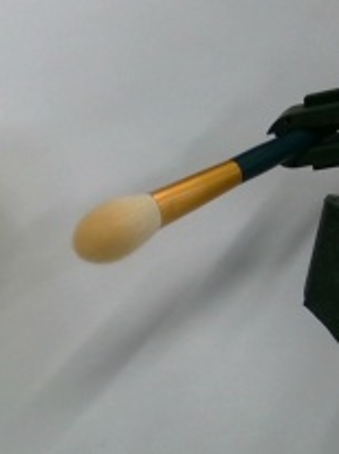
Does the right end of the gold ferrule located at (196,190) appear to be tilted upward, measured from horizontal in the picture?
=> Yes
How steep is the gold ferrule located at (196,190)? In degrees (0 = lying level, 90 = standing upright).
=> 2 deg
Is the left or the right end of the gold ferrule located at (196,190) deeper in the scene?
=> Right
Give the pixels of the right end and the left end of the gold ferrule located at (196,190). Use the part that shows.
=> (240,168) and (155,210)
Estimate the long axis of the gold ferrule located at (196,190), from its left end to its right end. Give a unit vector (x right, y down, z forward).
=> [0.75, -0.39, 0.54]
